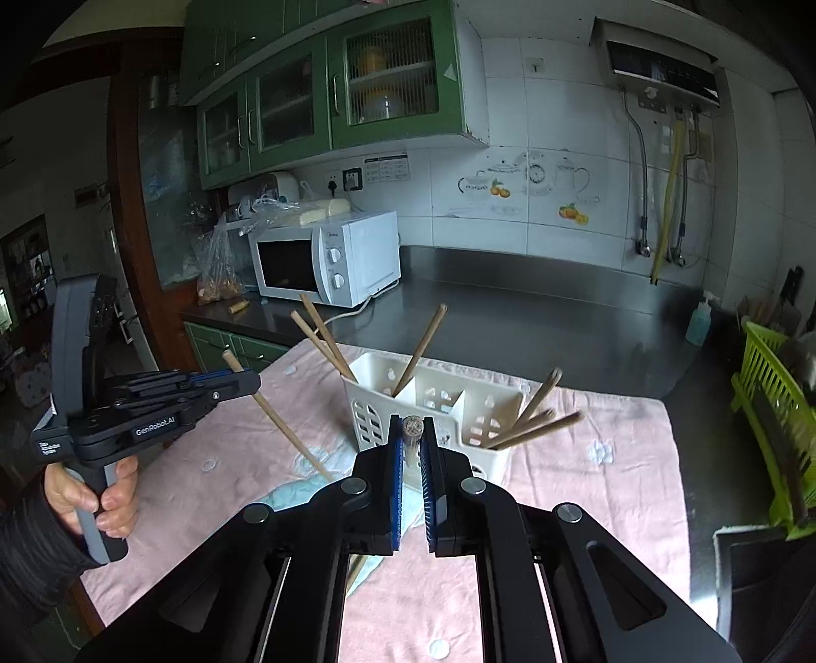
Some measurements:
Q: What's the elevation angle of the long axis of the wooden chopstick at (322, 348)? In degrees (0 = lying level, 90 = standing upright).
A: 59 deg.
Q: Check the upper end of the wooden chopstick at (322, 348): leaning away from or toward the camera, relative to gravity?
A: Away.
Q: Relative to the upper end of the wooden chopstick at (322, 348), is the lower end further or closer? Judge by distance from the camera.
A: Further.
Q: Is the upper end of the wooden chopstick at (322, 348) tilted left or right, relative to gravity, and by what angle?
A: Left by 30 deg.
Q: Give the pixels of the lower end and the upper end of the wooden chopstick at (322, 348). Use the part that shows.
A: (354, 383) and (291, 312)
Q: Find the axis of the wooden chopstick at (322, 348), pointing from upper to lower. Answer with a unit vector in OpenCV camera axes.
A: x=0.55, y=0.73, z=0.39
